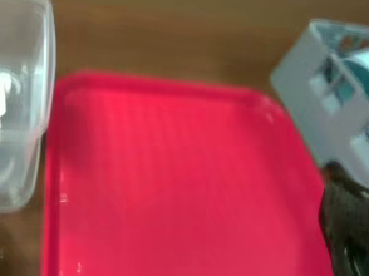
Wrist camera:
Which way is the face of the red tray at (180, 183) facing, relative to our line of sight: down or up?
Up

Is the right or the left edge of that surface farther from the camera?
Right

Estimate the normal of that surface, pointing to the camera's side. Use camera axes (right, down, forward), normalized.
x=0.34, y=-0.61, z=-0.72

